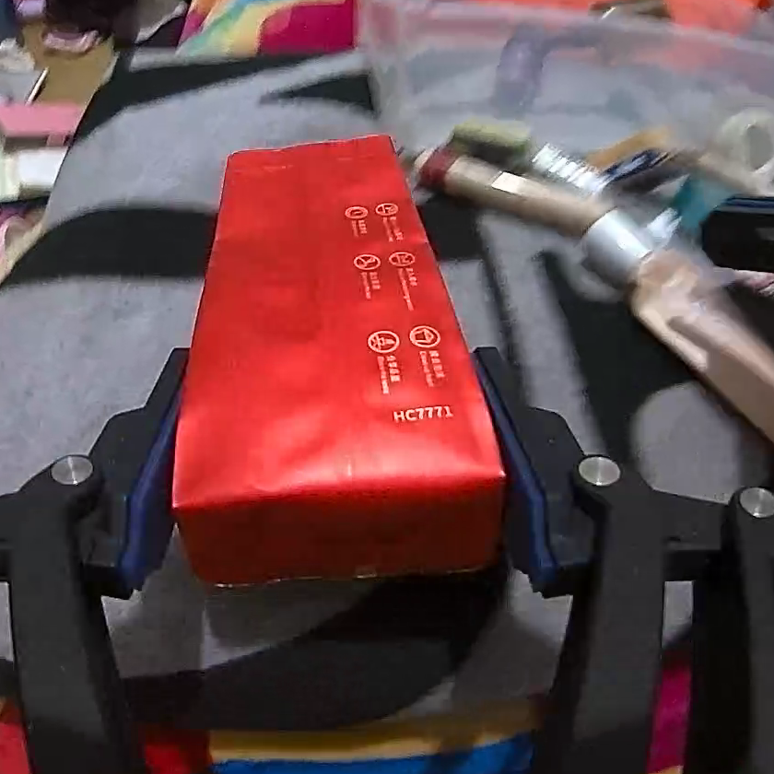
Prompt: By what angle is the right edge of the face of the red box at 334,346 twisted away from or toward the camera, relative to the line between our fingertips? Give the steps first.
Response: Normal (right, down, forward): x=0.00, y=-0.66, z=-0.75
Line between the fingertips: x=1.00, y=-0.01, z=0.10
Result: 4° toward

